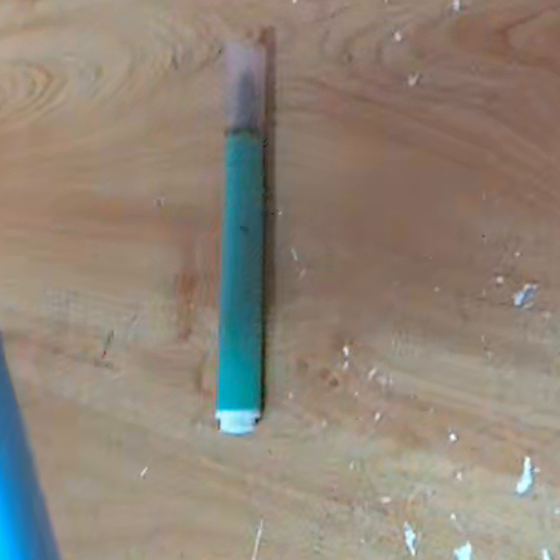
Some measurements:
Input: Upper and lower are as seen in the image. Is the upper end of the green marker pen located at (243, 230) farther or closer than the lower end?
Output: Farther.
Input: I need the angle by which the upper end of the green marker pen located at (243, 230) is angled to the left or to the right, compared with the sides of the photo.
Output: 1° to the right.
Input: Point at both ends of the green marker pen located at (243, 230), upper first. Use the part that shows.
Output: (248, 39) and (238, 434)
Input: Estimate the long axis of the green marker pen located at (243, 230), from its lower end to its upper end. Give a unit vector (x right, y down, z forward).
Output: (0.00, -0.98, 0.20)
